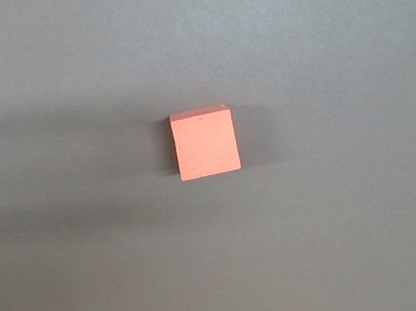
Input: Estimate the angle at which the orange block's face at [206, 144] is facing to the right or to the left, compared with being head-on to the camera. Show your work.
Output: Normal (right, down, forward): (0.07, 0.19, -0.98)
Result: 4° to the right
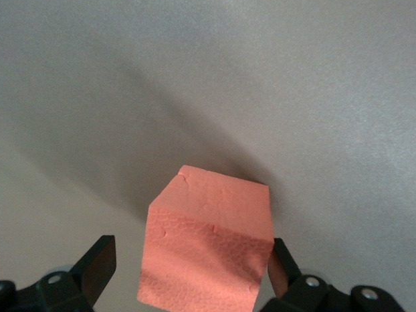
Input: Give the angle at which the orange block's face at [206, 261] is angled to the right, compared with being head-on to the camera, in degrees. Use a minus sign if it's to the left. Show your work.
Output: Normal (right, down, forward): (-0.18, 0.25, -0.95)
Result: -13
